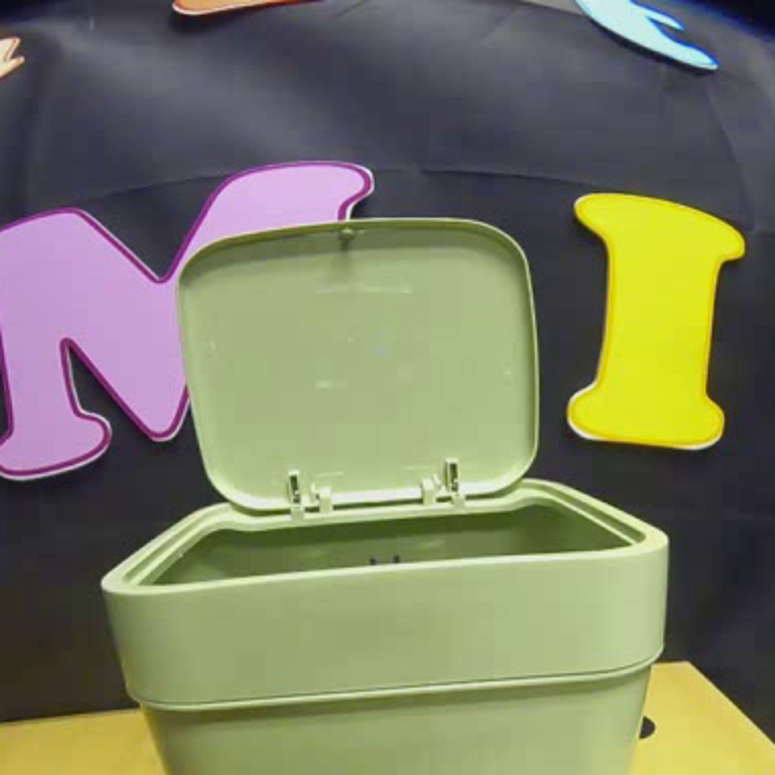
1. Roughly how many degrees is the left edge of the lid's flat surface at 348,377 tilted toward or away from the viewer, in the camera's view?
Toward the viewer by 1°.
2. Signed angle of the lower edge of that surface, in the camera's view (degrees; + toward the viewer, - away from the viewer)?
3
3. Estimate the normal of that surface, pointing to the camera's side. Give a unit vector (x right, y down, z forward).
[0.07, -0.02, -1.00]
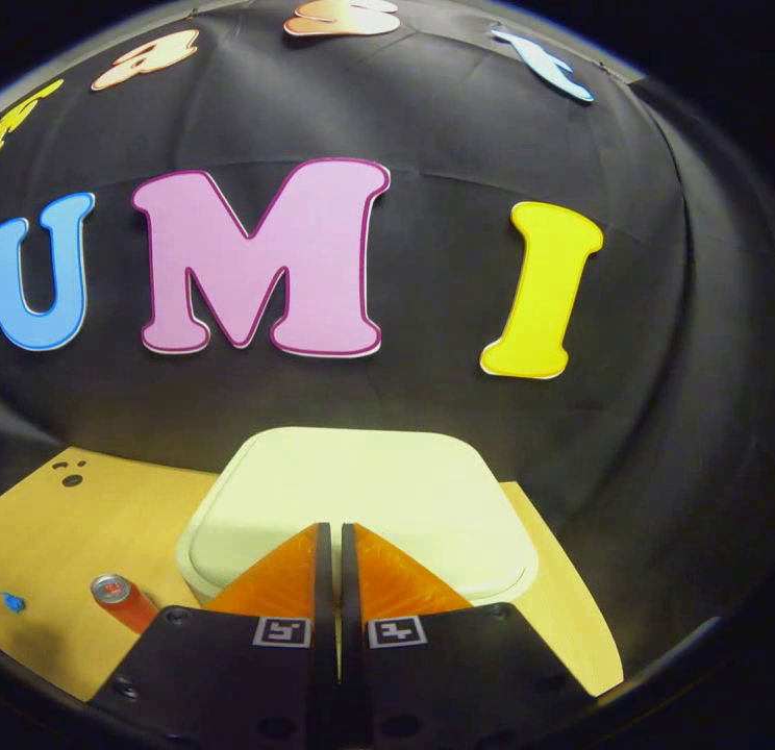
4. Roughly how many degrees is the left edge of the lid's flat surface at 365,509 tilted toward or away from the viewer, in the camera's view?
Toward the viewer by 6°.
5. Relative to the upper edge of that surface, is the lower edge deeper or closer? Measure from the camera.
Closer.
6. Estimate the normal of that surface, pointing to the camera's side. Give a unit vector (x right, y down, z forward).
[0.07, -0.95, -0.29]
